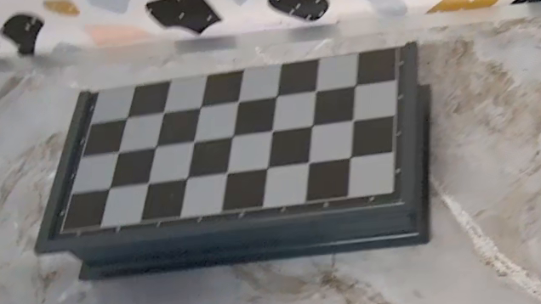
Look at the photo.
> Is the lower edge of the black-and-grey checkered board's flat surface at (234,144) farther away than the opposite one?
No.
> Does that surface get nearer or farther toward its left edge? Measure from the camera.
Farther.
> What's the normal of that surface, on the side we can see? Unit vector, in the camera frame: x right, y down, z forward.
(-0.44, -0.59, -0.68)
